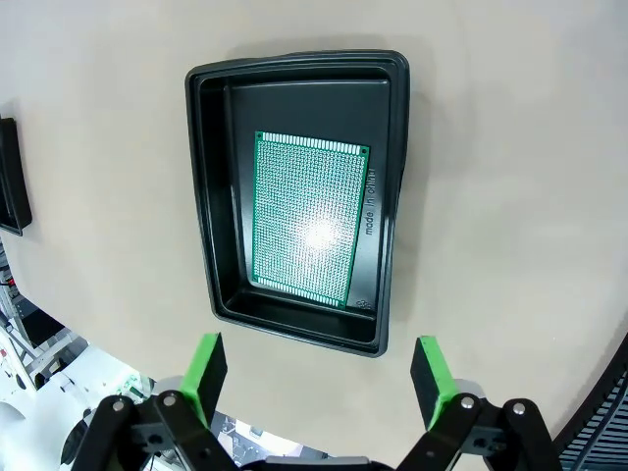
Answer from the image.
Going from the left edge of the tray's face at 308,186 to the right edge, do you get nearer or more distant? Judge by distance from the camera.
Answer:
nearer
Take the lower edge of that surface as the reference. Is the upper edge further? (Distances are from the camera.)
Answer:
no
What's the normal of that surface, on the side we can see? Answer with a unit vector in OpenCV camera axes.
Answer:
[-0.35, 0.36, -0.86]
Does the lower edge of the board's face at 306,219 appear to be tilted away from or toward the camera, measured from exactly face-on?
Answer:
away from the camera
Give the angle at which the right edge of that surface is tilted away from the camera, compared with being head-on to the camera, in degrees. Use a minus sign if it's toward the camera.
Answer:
-23
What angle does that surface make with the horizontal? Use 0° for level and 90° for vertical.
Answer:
1 deg
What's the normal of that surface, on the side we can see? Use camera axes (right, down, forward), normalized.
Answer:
[-0.35, 0.37, -0.86]
